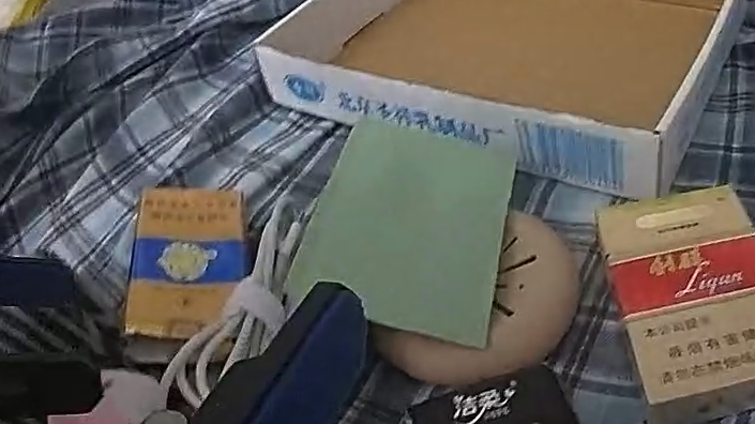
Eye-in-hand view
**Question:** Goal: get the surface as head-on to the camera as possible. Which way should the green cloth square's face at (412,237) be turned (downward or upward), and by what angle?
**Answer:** Turn it 37° downward.

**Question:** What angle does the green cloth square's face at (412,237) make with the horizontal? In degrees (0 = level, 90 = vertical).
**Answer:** 23°.

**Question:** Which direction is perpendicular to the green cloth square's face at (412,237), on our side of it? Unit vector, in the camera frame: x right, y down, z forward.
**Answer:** [0.10, -0.62, -0.78]

